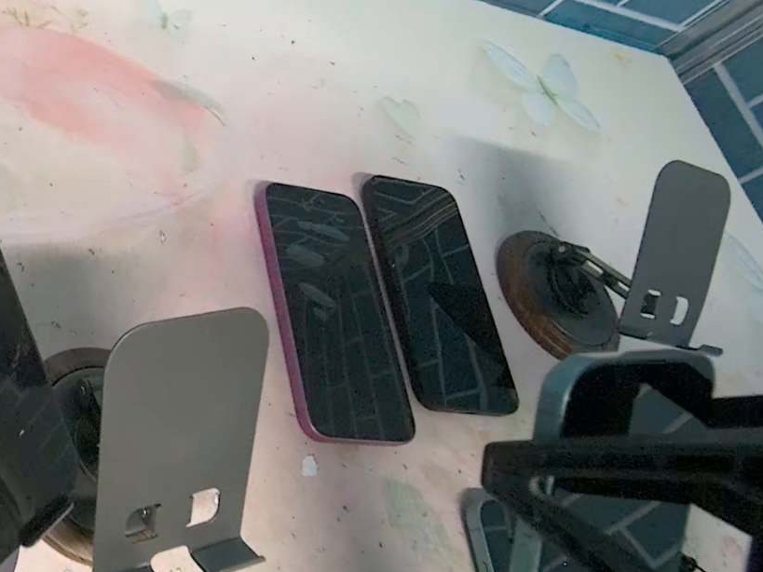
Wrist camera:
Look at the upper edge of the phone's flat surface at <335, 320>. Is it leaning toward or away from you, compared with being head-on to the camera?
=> Away.
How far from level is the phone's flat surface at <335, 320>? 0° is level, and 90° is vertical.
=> 2 deg.
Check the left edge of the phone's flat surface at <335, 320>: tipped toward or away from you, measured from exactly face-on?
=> Toward.
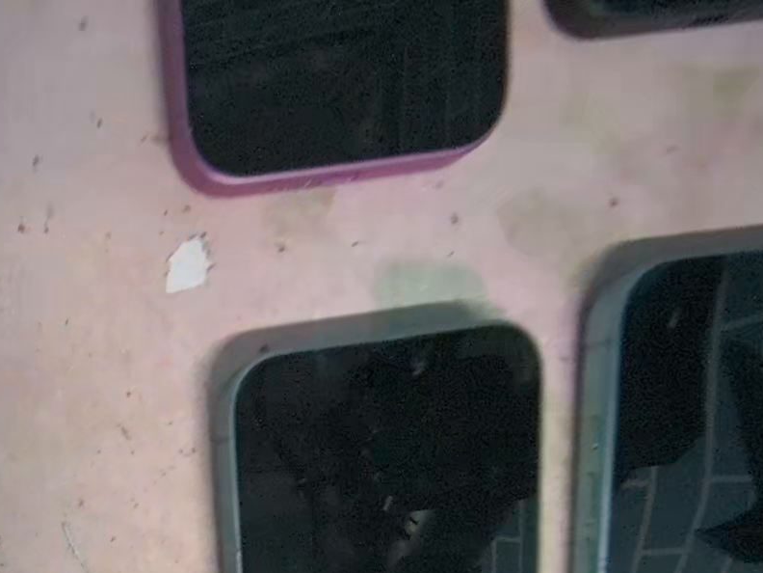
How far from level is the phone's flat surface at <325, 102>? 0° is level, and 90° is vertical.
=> 3 deg.
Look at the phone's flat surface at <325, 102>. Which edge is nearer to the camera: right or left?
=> Left.
